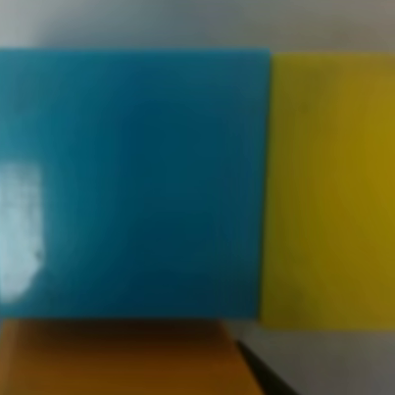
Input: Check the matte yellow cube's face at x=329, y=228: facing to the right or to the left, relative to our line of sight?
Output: To the right.
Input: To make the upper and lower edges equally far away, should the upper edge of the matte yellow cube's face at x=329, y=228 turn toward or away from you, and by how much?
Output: Turn it 6° away from me.
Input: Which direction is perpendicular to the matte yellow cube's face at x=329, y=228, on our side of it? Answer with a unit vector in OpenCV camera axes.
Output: [0.17, 0.05, -0.98]
